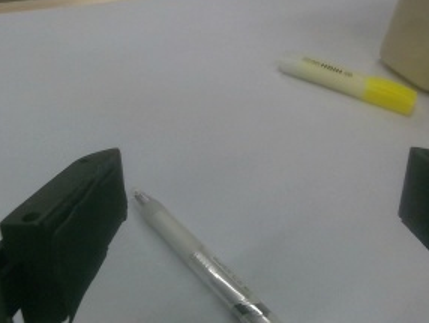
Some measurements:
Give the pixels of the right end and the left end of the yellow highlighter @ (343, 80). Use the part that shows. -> (415, 104) and (278, 58)
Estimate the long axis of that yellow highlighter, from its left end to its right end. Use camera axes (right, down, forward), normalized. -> (0.86, 0.40, -0.32)
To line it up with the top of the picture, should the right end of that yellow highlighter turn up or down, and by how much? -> turn it up by 19°
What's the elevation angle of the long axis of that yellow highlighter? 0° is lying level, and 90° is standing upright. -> 0°
